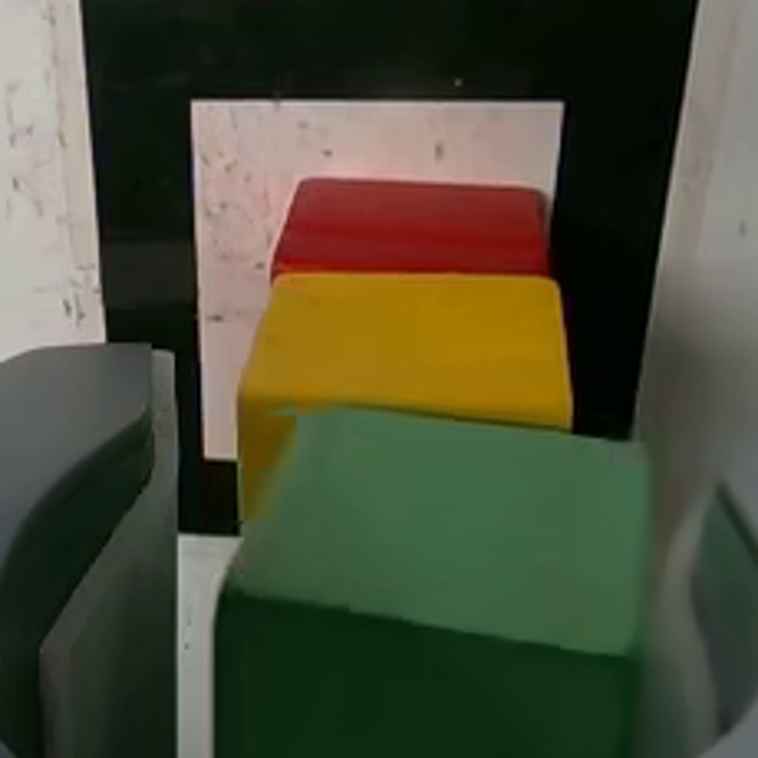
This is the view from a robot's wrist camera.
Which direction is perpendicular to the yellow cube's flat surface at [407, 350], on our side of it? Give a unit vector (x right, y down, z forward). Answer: (0.03, -0.87, -0.49)
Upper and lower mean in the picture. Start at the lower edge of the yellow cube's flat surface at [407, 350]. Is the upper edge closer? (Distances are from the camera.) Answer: No.
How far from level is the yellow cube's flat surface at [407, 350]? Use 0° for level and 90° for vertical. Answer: 86 degrees.
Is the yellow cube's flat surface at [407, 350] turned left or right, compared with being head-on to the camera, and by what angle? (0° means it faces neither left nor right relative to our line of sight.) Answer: Right by 4 degrees.
